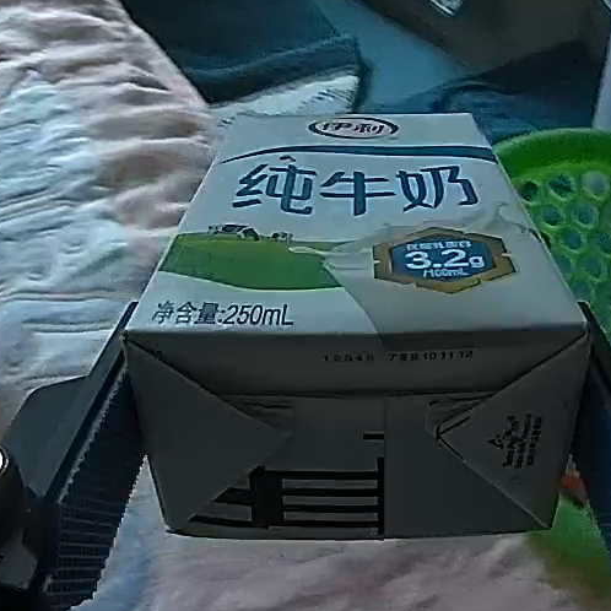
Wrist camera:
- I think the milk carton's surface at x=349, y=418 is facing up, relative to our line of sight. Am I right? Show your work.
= Normal (right, down, forward): x=-0.04, y=0.46, z=-0.89
Result: No.
